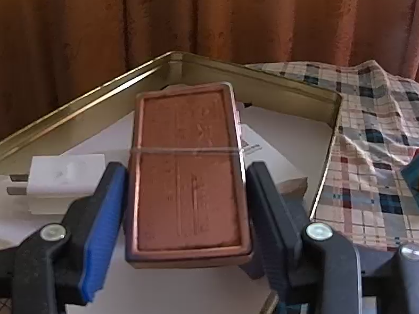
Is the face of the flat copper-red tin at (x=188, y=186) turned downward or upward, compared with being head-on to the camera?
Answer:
up
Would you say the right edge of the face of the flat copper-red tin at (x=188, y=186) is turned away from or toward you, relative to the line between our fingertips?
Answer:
toward
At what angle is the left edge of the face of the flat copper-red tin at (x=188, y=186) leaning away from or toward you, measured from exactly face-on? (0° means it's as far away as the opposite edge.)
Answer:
away by 8°
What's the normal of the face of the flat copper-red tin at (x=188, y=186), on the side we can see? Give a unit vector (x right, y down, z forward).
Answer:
x=-0.07, y=-0.50, z=-0.86
